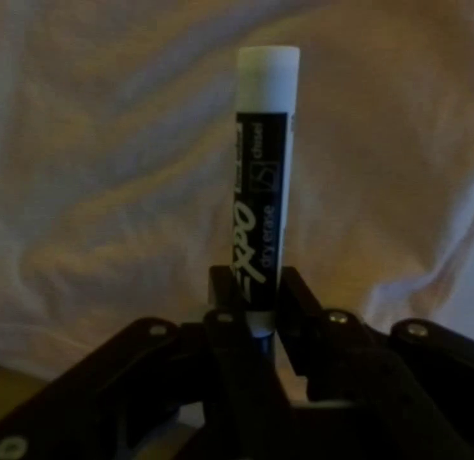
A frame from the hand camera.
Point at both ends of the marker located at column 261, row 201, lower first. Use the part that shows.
column 253, row 350 and column 270, row 46

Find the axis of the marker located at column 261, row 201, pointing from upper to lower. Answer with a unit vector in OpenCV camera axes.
(-0.04, 0.95, 0.32)

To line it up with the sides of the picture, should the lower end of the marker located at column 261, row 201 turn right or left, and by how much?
Turn it right by 3 deg.

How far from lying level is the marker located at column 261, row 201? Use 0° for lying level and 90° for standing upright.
3 deg.

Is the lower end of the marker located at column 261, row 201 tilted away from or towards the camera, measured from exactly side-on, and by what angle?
Away by 17 deg.

